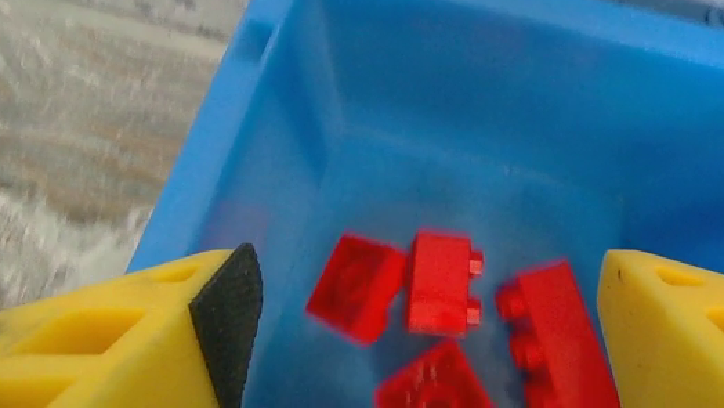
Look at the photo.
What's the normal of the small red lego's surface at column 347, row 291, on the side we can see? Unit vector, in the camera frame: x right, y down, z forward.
(-0.52, -0.46, -0.72)

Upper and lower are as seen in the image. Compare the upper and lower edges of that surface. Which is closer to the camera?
lower

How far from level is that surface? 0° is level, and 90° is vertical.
33 deg

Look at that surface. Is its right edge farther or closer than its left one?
closer

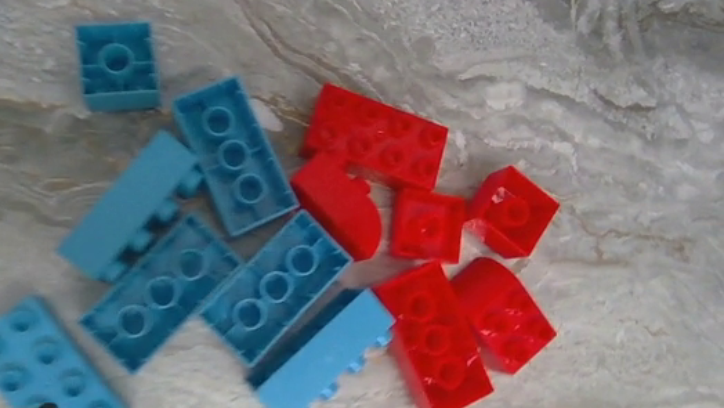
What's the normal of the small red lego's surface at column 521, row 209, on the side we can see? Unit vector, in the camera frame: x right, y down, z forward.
(0.26, -0.08, -0.96)

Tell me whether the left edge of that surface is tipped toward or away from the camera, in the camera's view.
toward

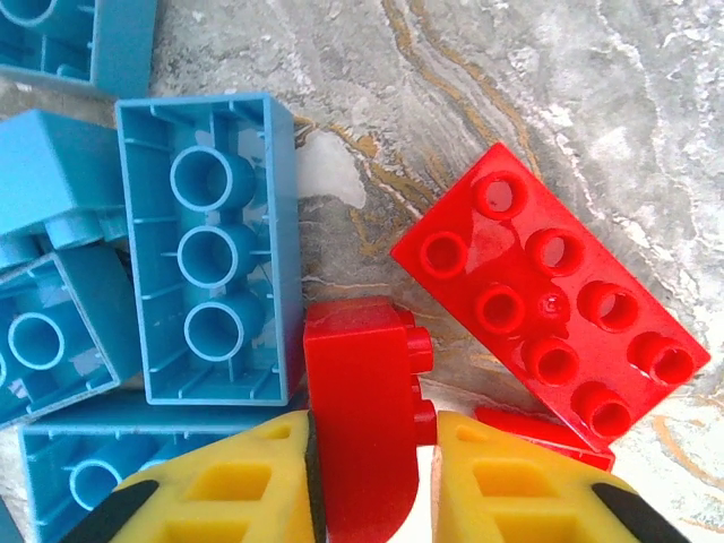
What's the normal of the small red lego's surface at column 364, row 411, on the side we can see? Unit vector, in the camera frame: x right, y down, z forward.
(-0.07, 0.07, -1.00)

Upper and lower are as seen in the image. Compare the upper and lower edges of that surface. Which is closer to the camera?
upper

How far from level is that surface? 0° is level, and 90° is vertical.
5 deg

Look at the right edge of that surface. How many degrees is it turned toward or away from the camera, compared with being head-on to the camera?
toward by 4 deg

